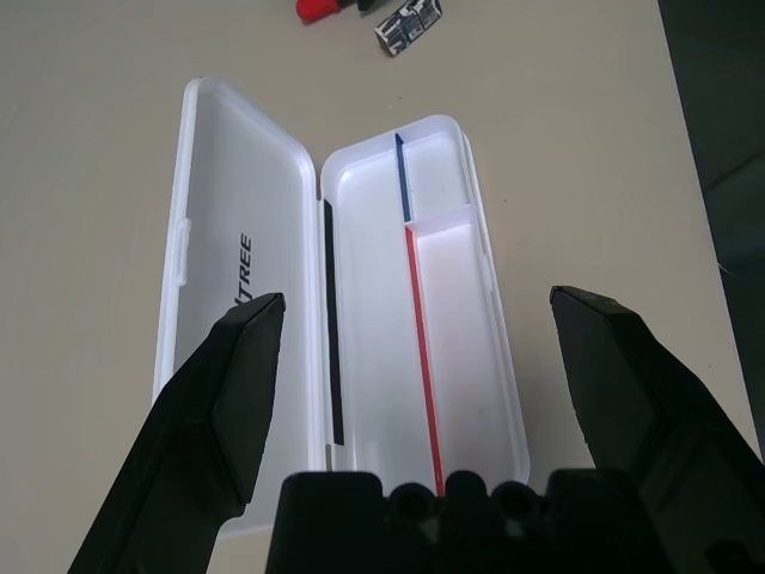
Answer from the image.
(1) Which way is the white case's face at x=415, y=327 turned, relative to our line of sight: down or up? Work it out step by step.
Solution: Normal (right, down, forward): x=-0.34, y=-0.34, z=-0.87
Result: up
